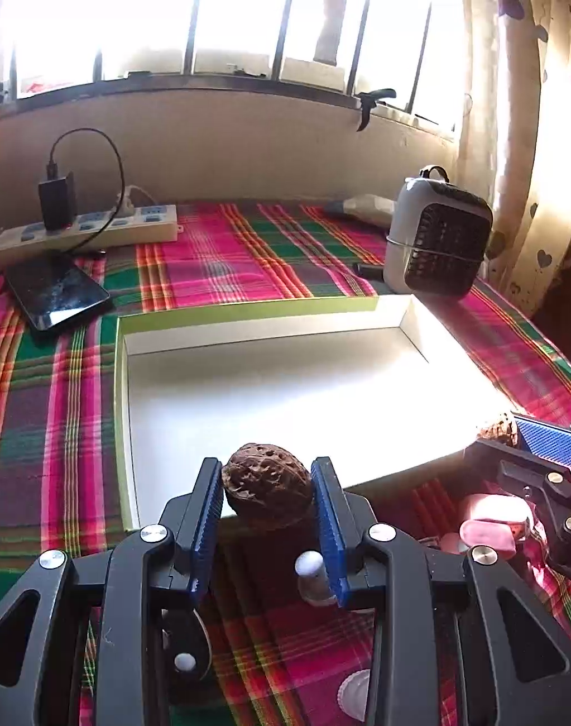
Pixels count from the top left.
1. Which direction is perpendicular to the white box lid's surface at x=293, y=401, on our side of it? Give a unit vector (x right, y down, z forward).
(0.16, -0.72, -0.68)
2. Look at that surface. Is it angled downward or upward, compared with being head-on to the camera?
up
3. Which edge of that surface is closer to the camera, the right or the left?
left
